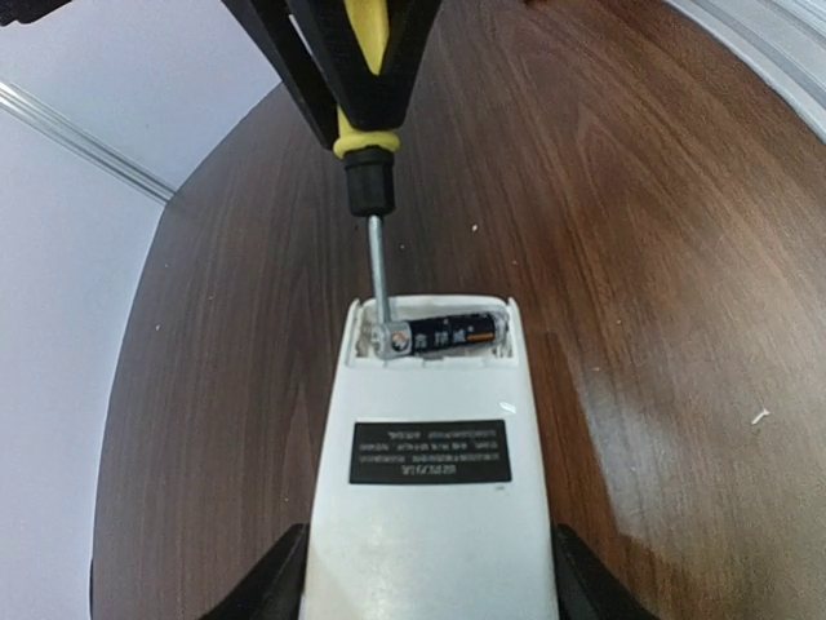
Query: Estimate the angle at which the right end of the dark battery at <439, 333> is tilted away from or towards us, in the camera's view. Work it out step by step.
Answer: Ends: right <507, 324>; left <372, 342>
Axis, left to right (right, down, forward): (0.99, -0.12, 0.12)
Result: Away by 10 degrees
